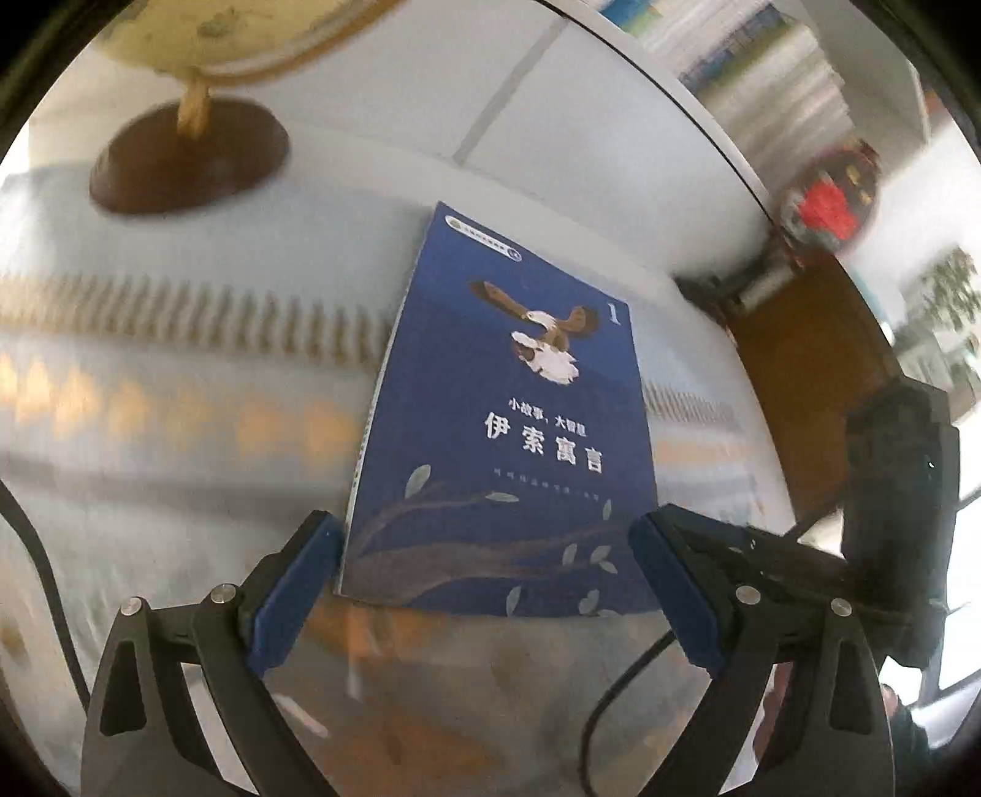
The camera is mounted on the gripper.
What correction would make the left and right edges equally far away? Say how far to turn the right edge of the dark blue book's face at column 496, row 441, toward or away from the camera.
turn it toward the camera by 33 degrees
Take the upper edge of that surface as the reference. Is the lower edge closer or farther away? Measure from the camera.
closer
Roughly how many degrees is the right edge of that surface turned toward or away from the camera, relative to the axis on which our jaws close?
away by 28 degrees
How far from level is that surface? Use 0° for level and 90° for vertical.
2 degrees
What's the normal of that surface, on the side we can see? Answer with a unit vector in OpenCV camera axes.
[0.49, -0.45, -0.75]
